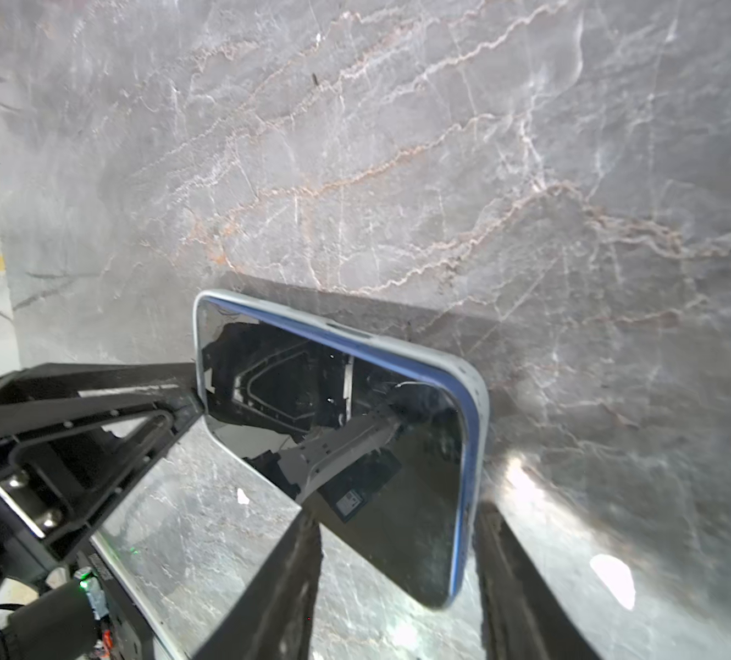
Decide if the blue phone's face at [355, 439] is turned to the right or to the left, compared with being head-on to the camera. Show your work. Normal (right, down, forward): [-0.64, 0.20, -0.74]
Result: to the left
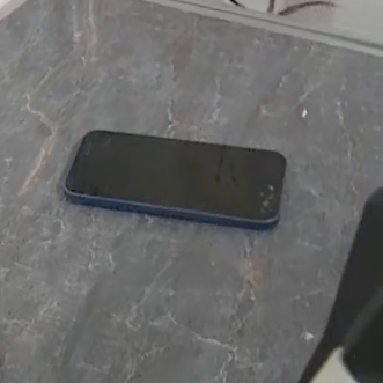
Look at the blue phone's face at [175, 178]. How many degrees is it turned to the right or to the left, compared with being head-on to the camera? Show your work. Normal (right, down, forward): [0.03, -0.75, -0.66]
Result: 1 degree to the right
